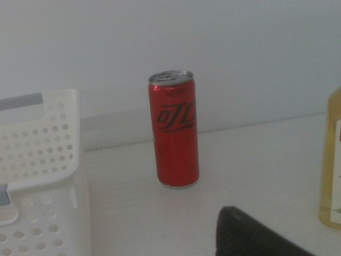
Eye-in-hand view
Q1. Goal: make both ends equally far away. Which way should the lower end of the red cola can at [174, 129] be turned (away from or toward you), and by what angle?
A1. Turn it toward me by 27 degrees

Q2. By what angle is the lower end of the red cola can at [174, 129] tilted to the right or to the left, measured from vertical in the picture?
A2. To the right by 5 degrees

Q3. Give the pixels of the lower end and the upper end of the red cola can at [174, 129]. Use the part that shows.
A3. [179, 187] and [170, 70]

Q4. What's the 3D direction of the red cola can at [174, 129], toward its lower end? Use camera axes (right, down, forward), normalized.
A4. x=0.08, y=0.89, z=0.44

